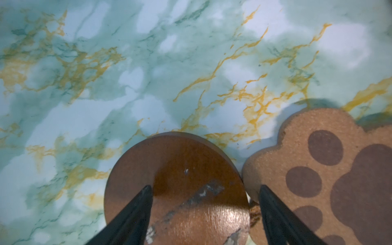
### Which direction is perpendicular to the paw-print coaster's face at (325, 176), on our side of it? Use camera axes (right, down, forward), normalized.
(-0.19, 0.14, -0.97)

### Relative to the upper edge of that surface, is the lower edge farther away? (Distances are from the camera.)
yes

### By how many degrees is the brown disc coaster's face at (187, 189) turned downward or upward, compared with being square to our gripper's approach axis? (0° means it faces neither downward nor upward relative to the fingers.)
23 deg up

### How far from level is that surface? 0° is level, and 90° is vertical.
1 deg

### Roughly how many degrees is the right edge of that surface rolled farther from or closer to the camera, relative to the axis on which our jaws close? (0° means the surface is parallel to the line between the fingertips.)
4 deg closer

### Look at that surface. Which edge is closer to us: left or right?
right

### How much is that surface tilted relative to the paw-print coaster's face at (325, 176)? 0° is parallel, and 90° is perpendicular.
4 deg

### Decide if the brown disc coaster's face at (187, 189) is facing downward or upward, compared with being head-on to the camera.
down

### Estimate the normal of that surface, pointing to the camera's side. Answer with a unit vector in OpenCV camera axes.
(-0.12, 0.12, -0.99)

